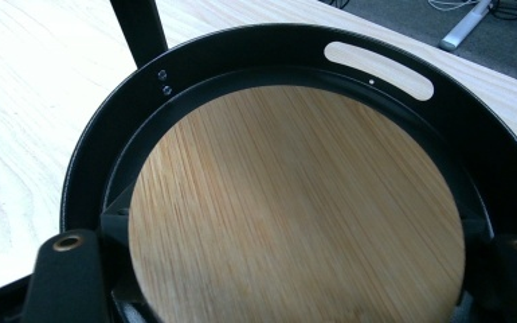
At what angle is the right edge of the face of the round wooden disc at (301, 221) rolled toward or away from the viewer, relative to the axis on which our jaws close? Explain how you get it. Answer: Normal (right, down, forward): [0.03, -0.52, -0.85]
Line between the fingertips: [1.00, 0.01, 0.04]
Result: Toward by 1°.
